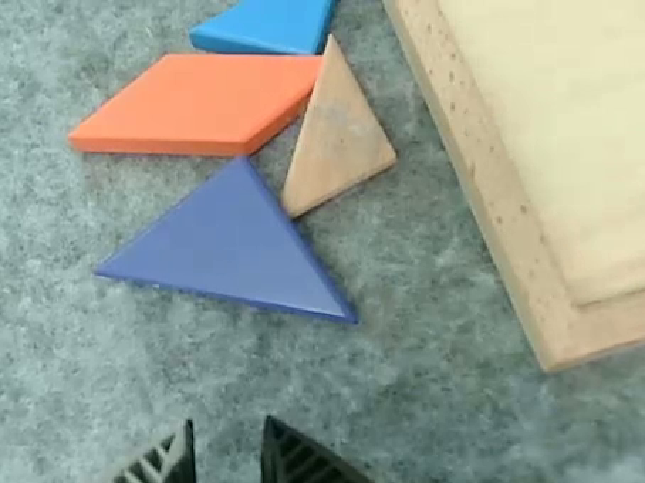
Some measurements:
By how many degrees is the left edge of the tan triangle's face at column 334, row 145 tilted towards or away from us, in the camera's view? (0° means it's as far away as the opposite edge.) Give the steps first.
Normal (right, down, forward): (0.06, -0.13, -0.99)
Result: Towards us by 5°
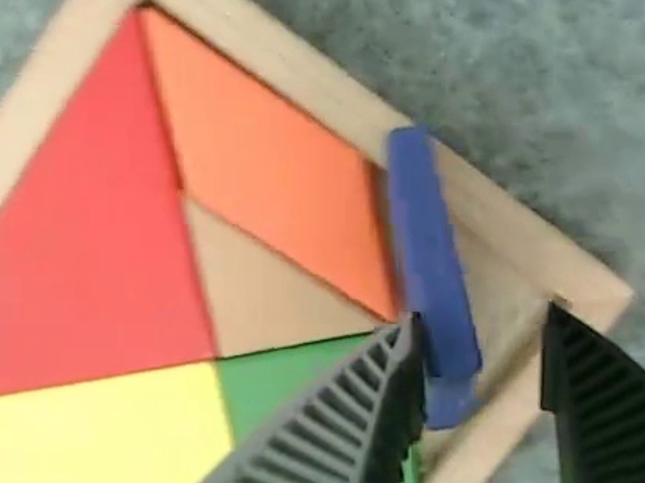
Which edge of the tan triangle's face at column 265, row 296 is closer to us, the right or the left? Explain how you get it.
Normal (right, down, forward): (-0.16, 0.22, -0.96)
Result: The right edge
